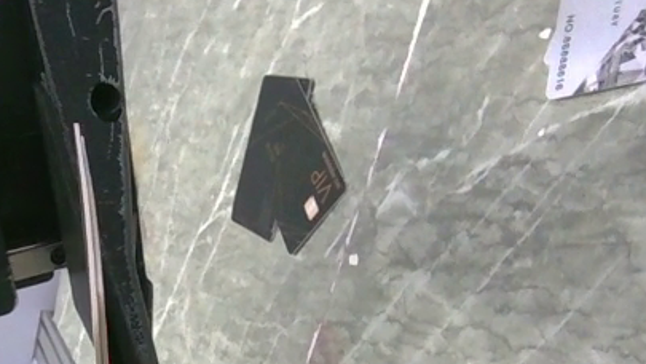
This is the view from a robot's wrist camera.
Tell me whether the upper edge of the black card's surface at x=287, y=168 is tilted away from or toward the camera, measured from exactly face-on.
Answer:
away from the camera
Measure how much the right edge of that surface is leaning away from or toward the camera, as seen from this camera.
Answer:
56° toward the camera
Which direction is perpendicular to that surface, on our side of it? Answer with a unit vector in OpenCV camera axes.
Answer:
x=-0.79, y=-0.16, z=-0.59
